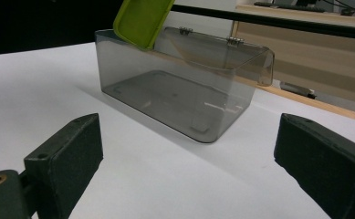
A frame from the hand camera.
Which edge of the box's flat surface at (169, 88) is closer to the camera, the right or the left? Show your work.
Normal (right, down, forward): (-0.56, 0.37, -0.74)
Result: Right.
